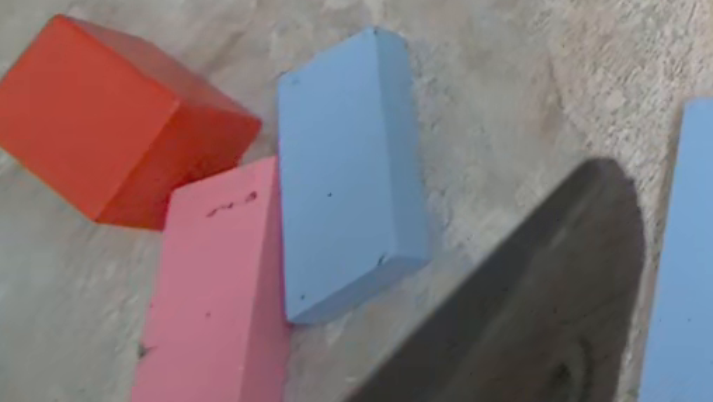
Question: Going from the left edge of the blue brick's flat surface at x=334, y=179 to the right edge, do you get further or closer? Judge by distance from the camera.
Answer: closer

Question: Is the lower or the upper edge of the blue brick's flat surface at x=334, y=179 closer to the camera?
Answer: lower

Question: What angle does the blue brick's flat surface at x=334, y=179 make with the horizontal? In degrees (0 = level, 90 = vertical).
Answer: 1°

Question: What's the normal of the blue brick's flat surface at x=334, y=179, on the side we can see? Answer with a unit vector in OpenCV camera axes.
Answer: [-0.61, -0.18, -0.77]

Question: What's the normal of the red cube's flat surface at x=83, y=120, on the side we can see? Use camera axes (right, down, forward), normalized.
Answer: [-0.62, -0.16, -0.77]

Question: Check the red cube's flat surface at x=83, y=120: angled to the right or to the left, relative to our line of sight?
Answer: left

